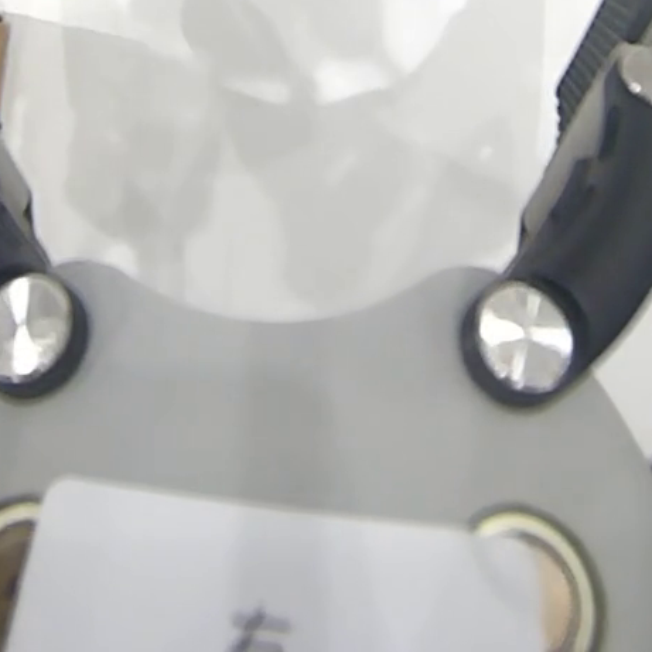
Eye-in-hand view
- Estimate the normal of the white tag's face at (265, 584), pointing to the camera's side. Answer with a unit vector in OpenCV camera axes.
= [0.05, -0.37, -0.93]
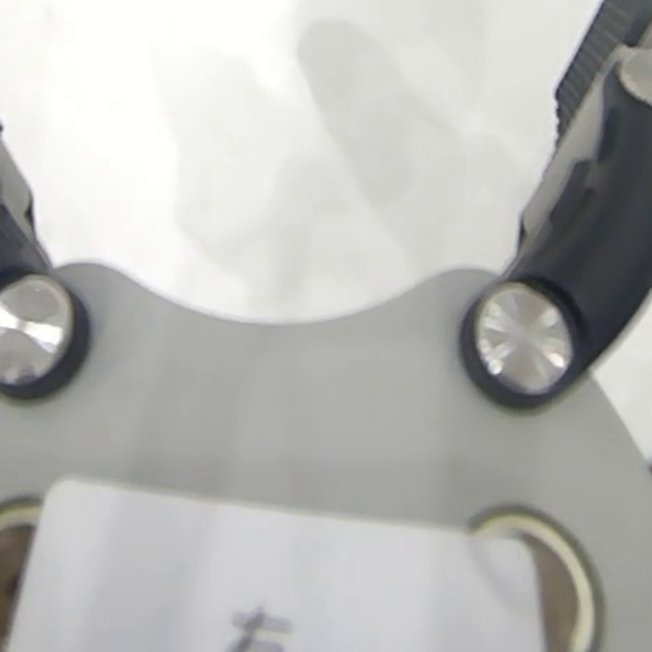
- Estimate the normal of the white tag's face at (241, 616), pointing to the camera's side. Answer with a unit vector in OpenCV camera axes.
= [0.07, -0.25, -0.97]
